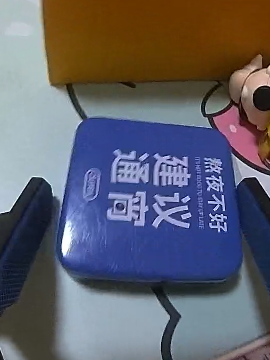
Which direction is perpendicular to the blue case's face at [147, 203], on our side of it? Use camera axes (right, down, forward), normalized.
(0.09, -0.44, -0.89)
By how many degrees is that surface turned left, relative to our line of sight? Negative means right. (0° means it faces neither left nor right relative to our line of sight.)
-8
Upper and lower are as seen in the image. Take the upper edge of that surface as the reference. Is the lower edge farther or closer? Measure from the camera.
closer
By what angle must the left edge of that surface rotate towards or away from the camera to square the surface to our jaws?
turn it away from the camera by 6°
